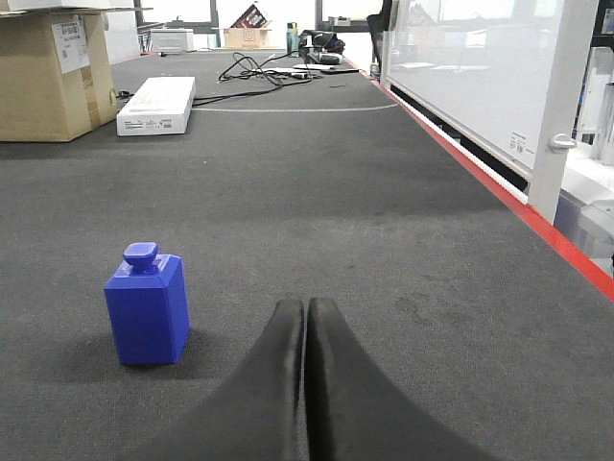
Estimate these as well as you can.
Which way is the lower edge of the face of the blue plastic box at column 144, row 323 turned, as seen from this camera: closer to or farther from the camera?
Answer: farther
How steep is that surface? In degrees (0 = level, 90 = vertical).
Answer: 89°
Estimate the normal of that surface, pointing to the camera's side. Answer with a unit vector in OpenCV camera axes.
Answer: x=0.00, y=0.42, z=-0.91
